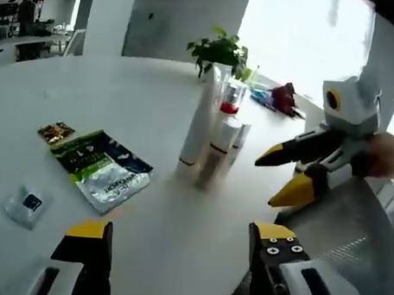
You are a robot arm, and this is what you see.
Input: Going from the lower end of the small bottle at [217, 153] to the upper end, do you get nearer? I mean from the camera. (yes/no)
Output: Yes.
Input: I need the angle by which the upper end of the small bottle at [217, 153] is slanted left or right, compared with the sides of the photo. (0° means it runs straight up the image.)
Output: 23 degrees right.
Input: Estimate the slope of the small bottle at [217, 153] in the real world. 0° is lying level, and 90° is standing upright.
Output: 86 degrees.
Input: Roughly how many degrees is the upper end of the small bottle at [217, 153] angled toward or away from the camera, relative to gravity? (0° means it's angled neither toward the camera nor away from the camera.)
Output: 3 degrees away.
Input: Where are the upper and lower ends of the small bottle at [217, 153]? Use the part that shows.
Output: [232, 116] and [201, 188]
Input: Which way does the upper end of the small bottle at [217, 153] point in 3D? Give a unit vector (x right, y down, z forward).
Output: [0.30, -0.83, -0.46]
